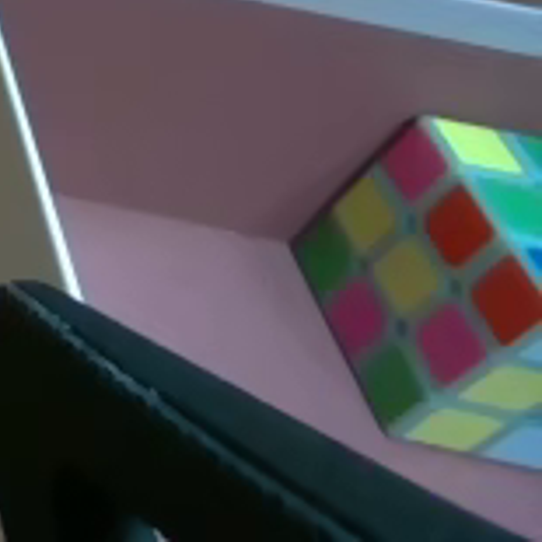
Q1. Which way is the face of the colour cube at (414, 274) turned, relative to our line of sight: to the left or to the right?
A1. left

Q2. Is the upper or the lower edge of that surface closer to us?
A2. lower

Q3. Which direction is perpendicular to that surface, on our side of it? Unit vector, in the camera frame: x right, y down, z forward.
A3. [-0.82, -0.10, -0.56]

